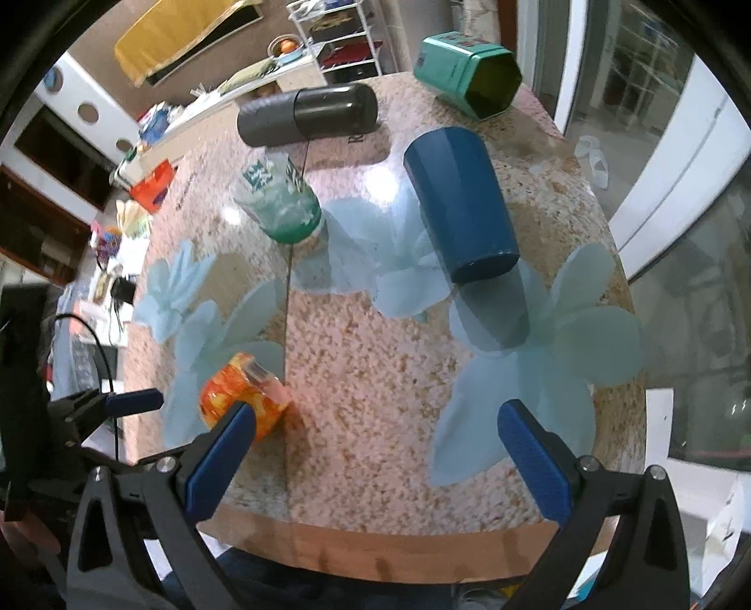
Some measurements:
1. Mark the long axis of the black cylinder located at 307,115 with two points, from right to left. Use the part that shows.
377,107 and 238,132
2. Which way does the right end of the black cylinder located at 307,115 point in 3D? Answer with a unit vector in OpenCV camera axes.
[0.98, 0.08, -0.20]
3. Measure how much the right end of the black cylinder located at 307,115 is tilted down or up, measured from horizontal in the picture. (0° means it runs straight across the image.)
10° up
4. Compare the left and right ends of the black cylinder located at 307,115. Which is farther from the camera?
Left
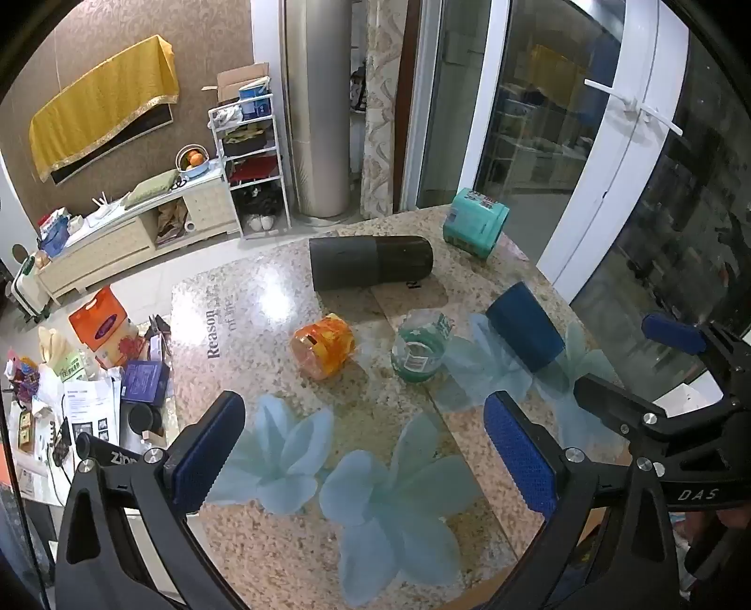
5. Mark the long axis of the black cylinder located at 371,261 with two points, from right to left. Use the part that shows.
433,259 and 310,265
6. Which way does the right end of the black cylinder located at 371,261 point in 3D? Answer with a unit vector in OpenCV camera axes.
[0.97, -0.08, 0.24]
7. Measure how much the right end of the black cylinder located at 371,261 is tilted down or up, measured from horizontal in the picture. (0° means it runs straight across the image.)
3° up
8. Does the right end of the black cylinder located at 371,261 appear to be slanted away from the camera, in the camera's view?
Yes
